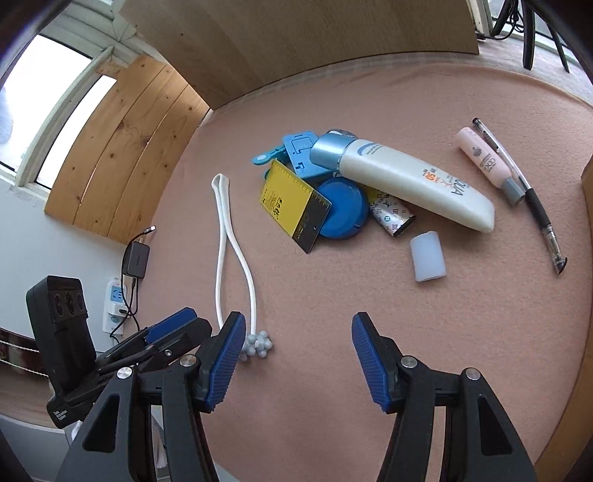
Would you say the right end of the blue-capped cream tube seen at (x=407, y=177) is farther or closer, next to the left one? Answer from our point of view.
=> closer
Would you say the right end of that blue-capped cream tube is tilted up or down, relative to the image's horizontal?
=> down
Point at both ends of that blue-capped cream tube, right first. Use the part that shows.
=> (x=495, y=224) and (x=312, y=144)
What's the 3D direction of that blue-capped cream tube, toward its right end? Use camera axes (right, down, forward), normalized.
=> [0.76, 0.44, -0.48]
